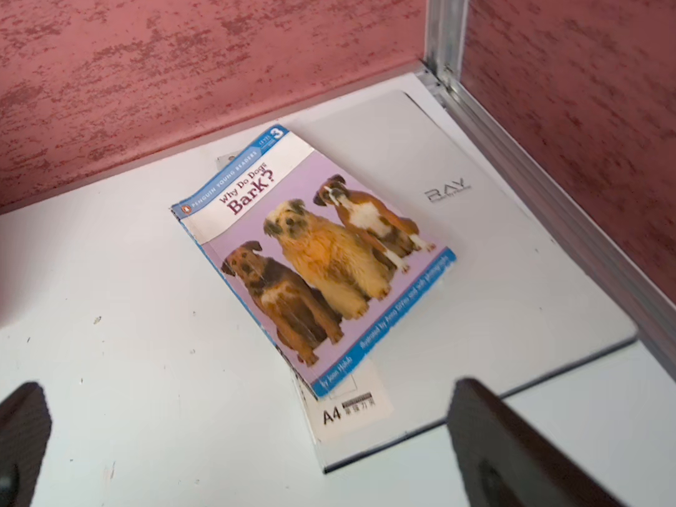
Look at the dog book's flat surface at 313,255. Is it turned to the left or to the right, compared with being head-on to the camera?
left

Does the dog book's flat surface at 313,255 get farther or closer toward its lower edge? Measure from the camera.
closer

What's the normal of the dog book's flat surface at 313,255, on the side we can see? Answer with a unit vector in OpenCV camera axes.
[-0.12, -0.47, -0.87]

